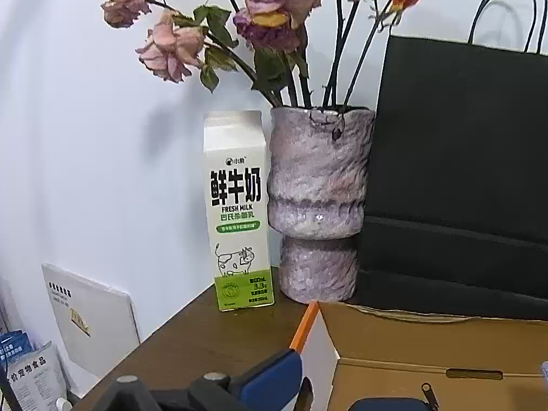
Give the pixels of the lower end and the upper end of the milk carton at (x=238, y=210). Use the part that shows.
(x=249, y=308) and (x=235, y=111)
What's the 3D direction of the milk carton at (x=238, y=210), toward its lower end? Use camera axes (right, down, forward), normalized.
x=0.05, y=0.97, z=0.24
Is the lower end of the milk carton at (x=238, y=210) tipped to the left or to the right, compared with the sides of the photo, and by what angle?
4° right
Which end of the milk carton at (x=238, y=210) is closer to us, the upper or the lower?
upper
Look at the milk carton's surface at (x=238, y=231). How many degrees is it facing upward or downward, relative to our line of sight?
18° down
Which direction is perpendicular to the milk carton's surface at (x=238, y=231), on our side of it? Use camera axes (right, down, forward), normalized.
x=0.15, y=0.26, z=-0.95
